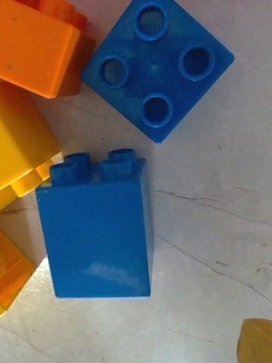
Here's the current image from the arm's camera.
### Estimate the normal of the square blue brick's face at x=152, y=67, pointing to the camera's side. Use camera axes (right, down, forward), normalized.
(-0.12, 0.23, -0.97)

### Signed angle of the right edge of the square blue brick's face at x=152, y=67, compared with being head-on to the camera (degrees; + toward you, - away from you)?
4

